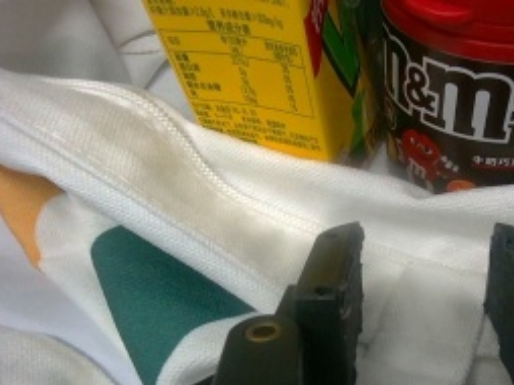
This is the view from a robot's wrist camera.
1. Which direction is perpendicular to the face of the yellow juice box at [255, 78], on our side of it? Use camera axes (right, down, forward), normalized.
[-0.44, 0.68, -0.59]
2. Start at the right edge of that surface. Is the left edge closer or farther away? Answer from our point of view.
Farther away.
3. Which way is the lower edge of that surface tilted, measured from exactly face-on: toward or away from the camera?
Away.
